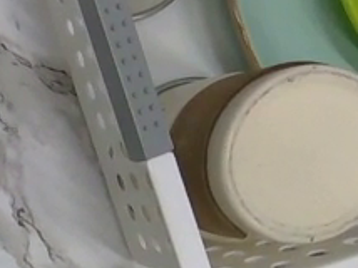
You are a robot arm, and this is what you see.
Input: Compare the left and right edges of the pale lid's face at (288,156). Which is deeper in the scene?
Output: the right edge
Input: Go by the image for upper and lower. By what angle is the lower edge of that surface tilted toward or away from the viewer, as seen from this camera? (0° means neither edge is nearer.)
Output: 0 deg
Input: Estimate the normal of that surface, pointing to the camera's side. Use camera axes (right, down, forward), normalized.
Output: (0.42, -0.04, -0.91)
